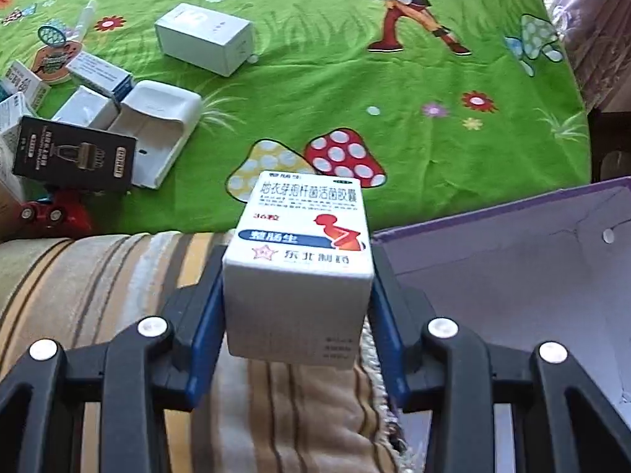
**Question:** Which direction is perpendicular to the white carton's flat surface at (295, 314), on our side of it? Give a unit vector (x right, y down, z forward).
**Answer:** [-0.04, 0.49, -0.87]

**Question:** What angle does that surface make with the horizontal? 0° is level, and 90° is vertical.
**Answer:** 53°.

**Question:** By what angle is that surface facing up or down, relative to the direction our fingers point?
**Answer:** 3° down.

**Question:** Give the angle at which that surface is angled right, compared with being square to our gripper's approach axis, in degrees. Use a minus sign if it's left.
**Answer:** -4

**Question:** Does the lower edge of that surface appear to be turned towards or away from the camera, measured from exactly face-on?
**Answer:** Away from the camera.

